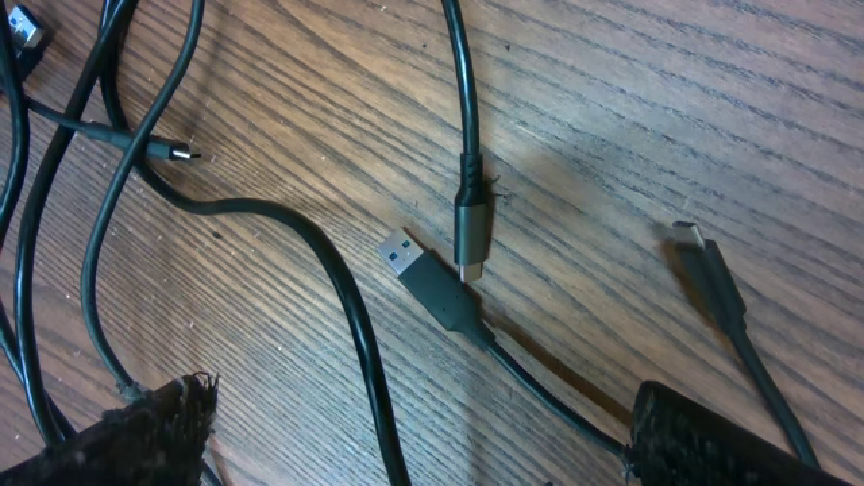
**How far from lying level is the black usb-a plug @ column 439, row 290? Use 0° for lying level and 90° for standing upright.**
2 degrees

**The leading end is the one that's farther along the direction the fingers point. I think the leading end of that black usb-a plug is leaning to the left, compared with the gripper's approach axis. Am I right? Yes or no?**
yes

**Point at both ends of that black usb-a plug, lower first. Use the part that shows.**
column 490, row 345 and column 389, row 236

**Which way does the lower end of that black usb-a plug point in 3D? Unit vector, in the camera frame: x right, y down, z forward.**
(0.68, 0.71, -0.15)

